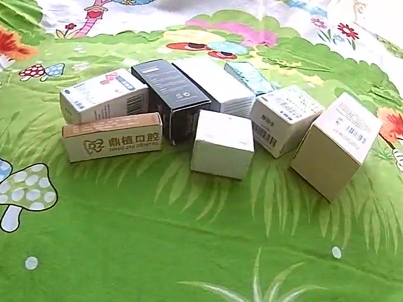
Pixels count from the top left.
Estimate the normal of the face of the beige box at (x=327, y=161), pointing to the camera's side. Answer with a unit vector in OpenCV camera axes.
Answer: x=-0.65, y=0.44, z=-0.61
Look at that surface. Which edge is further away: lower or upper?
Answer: Lower.
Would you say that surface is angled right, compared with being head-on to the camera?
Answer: No.
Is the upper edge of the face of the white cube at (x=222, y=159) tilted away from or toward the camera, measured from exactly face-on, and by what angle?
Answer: 43° toward.
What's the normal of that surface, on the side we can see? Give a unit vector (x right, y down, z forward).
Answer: x=-0.07, y=0.66, z=-0.74
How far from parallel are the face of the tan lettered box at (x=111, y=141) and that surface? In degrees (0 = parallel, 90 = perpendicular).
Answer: 18°.
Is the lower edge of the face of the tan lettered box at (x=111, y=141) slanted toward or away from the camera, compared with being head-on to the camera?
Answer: Away.
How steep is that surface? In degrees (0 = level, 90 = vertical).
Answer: 88°.
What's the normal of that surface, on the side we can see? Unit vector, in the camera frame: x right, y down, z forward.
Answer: x=0.24, y=0.69, z=-0.69
